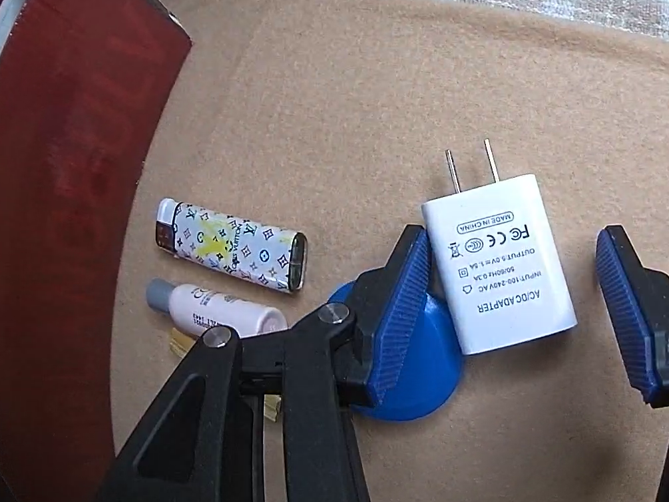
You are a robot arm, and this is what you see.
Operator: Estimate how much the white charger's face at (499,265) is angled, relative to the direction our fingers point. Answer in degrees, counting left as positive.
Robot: 3
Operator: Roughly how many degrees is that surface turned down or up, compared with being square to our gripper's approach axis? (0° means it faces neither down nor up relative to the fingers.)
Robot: 32 deg up
